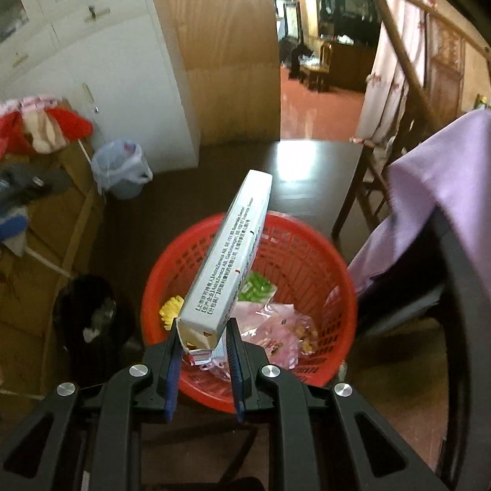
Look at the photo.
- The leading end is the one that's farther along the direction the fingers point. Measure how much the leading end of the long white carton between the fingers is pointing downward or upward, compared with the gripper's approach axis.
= 41° upward.
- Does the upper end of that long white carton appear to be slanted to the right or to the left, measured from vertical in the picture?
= To the right.
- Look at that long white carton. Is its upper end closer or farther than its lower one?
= Farther.
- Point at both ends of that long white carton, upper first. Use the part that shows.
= (263, 172) and (185, 359)
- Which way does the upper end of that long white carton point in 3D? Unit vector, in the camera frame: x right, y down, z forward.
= x=0.27, y=-0.72, z=0.64
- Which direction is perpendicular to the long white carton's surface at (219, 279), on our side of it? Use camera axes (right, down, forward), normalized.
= x=0.18, y=-0.65, z=-0.74
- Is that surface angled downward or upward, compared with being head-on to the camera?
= Upward.
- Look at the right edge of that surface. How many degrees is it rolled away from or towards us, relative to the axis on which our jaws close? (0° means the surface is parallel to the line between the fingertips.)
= 3° away from us.
